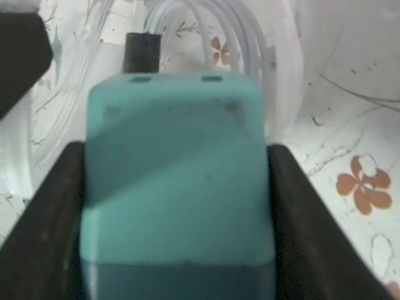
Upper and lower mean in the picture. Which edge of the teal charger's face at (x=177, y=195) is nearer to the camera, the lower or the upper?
The upper edge
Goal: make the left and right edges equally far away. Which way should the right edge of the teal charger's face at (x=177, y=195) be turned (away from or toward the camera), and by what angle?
Turn it 2 degrees toward the camera
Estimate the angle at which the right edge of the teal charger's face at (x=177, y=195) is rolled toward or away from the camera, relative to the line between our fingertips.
2 degrees away from the camera
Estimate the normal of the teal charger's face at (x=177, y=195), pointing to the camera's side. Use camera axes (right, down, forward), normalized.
x=0.08, y=0.22, z=-0.97
